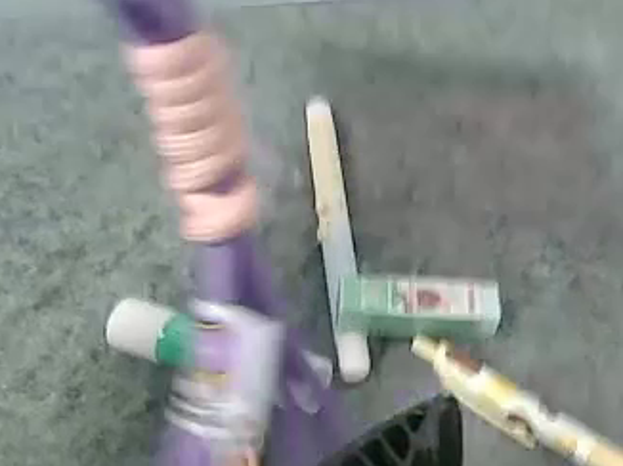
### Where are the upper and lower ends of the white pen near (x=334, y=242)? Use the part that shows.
(x=318, y=98) and (x=349, y=383)

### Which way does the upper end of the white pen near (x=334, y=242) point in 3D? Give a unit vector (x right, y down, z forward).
x=-0.06, y=-0.77, z=0.63

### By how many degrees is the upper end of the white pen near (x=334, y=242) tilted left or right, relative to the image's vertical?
6° left

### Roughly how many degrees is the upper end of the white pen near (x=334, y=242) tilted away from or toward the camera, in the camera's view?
39° away

